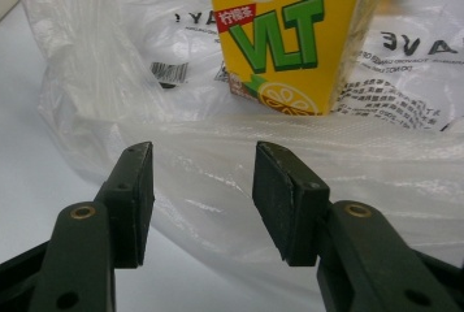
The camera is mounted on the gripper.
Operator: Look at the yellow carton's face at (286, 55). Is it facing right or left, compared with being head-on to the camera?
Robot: Left.
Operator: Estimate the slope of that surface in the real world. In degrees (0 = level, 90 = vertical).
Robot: 86 degrees.
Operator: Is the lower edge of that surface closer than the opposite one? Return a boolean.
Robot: False
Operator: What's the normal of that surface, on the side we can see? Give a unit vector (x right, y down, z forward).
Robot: (-0.51, 0.79, -0.34)
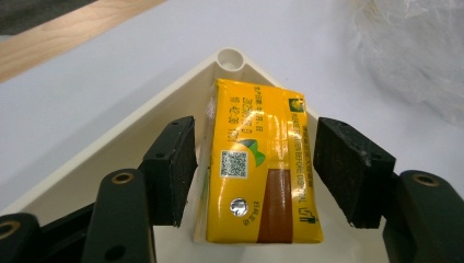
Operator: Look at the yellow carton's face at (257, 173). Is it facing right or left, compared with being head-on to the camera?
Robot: Right.
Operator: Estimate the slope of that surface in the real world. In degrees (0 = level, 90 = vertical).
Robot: 3 degrees.
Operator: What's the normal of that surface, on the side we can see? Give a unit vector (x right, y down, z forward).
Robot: (0.12, -0.41, -0.91)
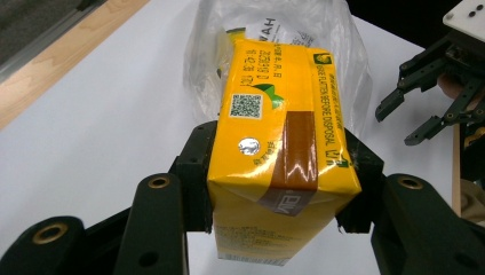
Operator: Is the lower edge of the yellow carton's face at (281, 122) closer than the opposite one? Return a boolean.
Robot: True
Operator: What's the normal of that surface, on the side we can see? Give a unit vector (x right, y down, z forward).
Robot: (0.06, -0.52, -0.85)
